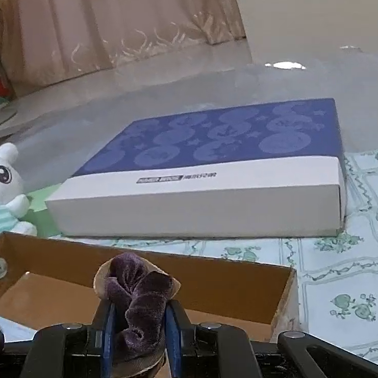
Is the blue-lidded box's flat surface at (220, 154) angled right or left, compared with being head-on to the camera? left
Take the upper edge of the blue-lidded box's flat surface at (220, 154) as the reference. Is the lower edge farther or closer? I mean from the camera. closer
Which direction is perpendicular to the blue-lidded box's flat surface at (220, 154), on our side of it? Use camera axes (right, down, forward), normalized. [-0.24, -0.86, -0.45]
